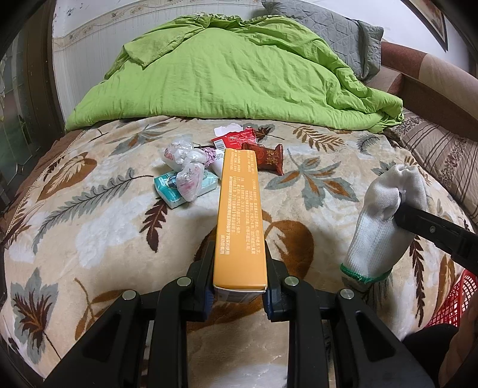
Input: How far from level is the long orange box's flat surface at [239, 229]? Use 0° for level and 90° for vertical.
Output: 7°
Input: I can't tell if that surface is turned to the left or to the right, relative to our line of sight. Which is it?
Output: right
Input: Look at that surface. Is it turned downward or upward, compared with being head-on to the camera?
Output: up
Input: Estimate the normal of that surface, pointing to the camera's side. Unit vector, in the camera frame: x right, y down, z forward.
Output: x=0.14, y=-0.65, z=-0.74
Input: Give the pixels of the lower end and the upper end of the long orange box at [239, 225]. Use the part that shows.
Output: [240, 302] and [238, 148]
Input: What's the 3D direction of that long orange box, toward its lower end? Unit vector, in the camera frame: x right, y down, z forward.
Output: x=0.01, y=0.75, z=-0.66
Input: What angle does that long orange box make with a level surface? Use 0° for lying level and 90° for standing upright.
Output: 6°
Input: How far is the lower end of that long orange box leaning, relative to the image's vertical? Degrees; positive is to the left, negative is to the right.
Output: 0
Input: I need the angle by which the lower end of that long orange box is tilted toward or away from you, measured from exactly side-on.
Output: toward by 38°
